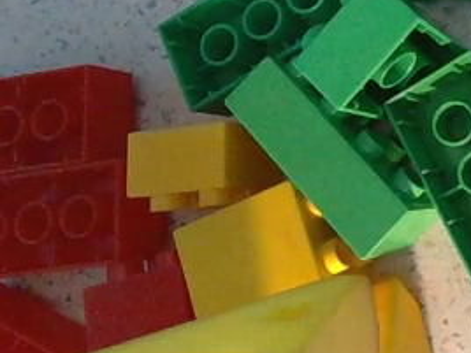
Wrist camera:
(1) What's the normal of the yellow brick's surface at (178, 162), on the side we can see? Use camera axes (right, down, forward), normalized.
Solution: x=-0.56, y=-0.01, z=-0.83
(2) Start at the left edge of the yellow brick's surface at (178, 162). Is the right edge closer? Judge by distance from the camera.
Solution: yes
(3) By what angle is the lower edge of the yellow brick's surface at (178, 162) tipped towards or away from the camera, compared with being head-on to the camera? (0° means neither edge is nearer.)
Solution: 3° towards the camera
